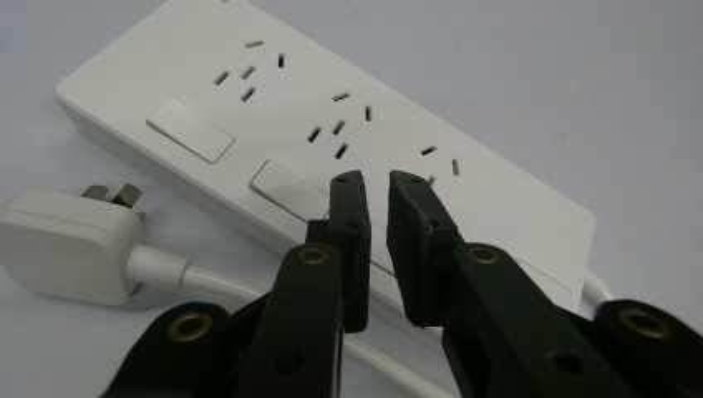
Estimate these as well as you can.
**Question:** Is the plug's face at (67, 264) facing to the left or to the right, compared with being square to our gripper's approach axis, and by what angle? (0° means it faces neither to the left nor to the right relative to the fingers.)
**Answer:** 2 degrees to the left

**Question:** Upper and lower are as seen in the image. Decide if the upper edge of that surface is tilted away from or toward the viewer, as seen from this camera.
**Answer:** toward the viewer

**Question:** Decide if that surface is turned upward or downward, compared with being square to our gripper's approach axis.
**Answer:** downward

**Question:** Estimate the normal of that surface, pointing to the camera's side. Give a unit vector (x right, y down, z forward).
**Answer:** (-0.04, 0.66, -0.75)

